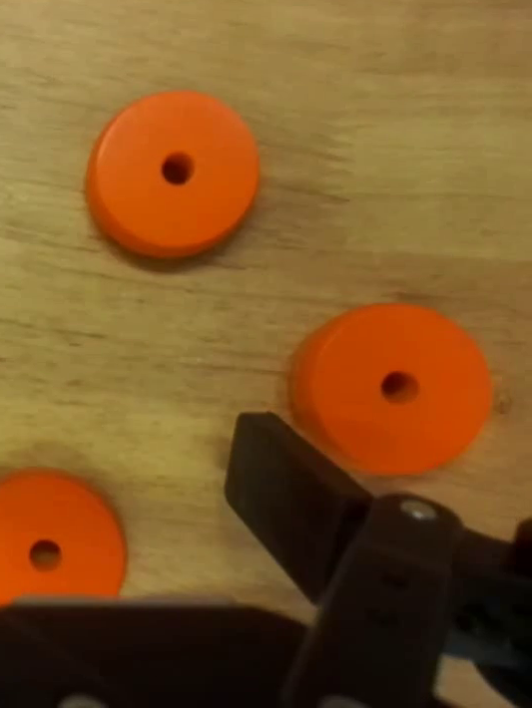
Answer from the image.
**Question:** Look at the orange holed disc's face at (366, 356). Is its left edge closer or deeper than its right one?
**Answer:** Closer.

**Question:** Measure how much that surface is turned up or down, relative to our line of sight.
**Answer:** Up by 2°.

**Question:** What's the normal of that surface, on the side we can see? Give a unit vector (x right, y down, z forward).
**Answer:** x=0.32, y=-0.03, z=-0.95

